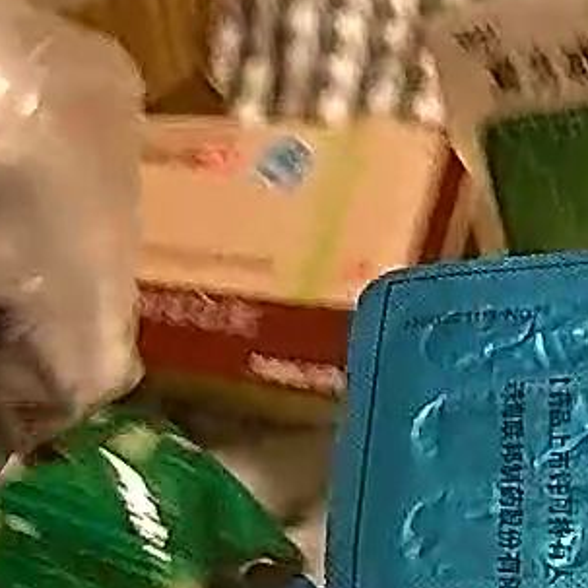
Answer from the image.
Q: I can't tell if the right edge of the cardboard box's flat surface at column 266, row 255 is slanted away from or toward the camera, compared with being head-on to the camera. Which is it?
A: toward
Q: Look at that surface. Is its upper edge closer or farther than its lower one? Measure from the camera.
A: farther
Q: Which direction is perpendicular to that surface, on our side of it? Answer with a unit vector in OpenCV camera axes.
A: [-0.45, -0.40, -0.80]
